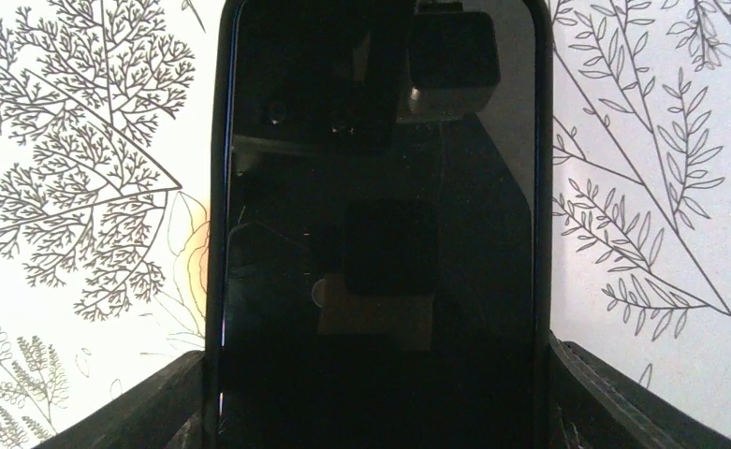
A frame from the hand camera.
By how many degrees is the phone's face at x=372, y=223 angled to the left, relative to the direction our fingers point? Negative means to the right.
-4

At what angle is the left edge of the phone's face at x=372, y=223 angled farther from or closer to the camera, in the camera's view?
2° closer to the camera

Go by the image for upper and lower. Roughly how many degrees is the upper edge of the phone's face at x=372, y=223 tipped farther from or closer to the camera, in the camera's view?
2° farther from the camera

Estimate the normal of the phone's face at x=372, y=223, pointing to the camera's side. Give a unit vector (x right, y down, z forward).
[0.01, -0.02, -1.00]

